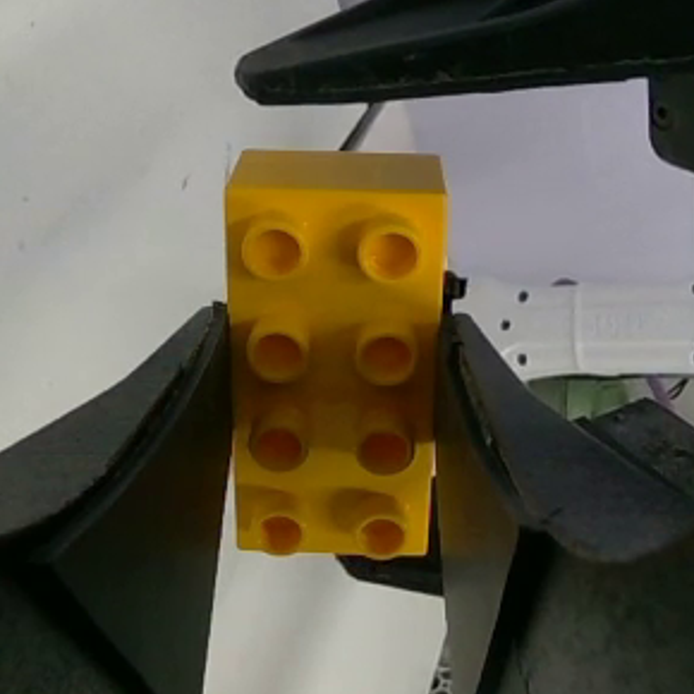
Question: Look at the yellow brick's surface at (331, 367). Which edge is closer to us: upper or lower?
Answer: The upper edge.

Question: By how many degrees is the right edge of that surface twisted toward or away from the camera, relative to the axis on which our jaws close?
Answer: Away from the camera by 1 deg.

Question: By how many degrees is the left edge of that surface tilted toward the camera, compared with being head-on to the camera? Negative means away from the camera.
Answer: -2

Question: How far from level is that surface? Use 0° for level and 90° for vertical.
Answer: 68 deg.

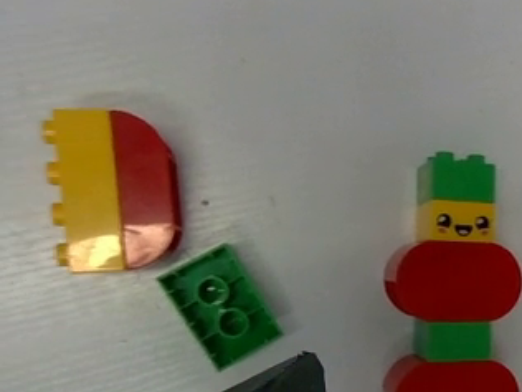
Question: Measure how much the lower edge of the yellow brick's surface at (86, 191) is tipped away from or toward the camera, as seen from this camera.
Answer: Toward the camera by 5 deg.

